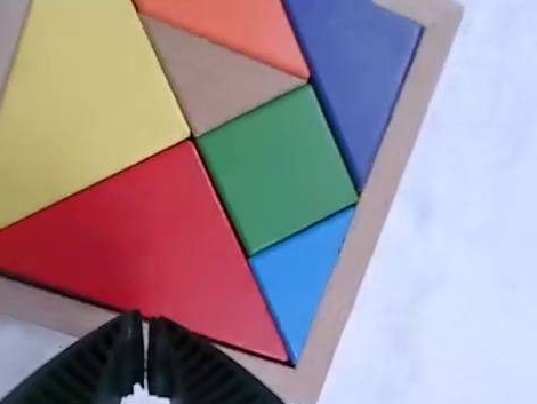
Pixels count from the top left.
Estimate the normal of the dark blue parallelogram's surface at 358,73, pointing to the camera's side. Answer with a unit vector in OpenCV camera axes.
[0.27, -0.08, -0.96]
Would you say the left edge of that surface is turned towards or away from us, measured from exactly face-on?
Towards us
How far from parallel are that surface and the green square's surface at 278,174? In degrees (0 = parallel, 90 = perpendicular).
1°
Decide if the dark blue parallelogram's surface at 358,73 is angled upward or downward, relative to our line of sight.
Upward
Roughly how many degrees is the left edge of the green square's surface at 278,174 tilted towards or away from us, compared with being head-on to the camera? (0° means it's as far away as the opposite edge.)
15° towards us
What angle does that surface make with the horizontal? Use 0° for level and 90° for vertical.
1°
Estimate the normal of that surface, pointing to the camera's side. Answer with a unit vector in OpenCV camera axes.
[0.25, -0.08, -0.97]
